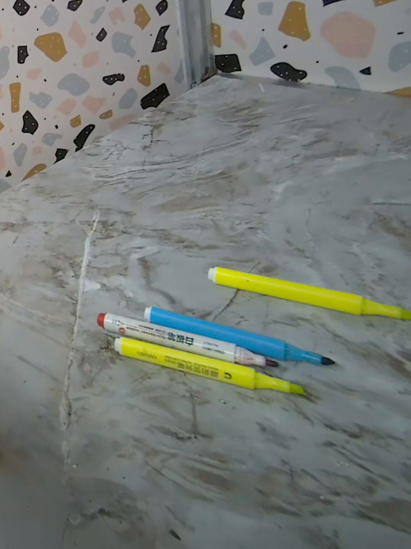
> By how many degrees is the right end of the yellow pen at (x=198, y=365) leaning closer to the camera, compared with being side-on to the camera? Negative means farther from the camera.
5
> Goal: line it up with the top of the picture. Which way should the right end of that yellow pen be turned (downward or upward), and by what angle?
Turn it 14 degrees upward.
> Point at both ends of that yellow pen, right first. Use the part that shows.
(x=305, y=393) and (x=114, y=343)
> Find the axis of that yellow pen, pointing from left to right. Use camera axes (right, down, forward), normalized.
x=0.99, y=0.09, z=-0.08
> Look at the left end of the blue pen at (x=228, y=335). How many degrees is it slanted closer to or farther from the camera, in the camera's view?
6 degrees farther from the camera.
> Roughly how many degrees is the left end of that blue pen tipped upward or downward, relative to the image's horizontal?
16 degrees upward.
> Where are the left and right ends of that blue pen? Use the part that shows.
(x=144, y=312) and (x=334, y=364)
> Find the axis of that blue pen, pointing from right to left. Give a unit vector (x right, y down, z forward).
x=-0.98, y=-0.16, z=0.14
